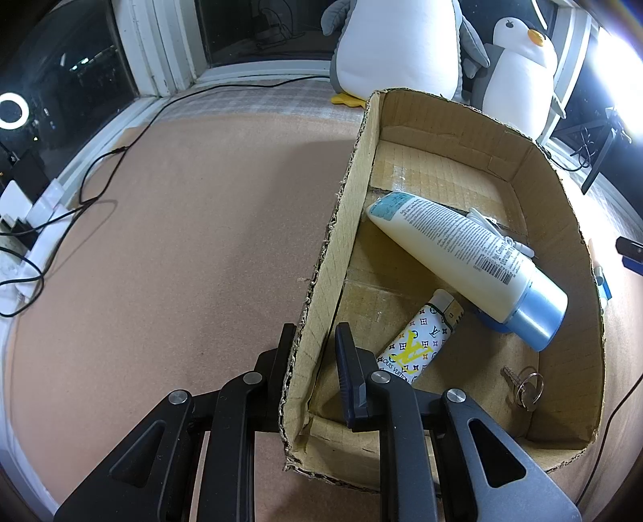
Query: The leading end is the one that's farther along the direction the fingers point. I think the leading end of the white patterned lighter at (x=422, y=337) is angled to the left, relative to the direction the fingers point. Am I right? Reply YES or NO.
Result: NO
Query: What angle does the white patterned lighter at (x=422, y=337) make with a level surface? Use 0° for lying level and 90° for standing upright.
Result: 0°
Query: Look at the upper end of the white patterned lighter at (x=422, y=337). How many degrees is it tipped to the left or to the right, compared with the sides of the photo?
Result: Right by 39°
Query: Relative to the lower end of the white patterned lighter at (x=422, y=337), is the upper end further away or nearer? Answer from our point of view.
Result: Further away
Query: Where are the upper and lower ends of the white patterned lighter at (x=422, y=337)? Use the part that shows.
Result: (x=453, y=296) and (x=388, y=376)
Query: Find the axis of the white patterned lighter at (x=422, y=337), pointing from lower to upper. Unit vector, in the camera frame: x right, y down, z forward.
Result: (0.73, -0.60, 0.34)
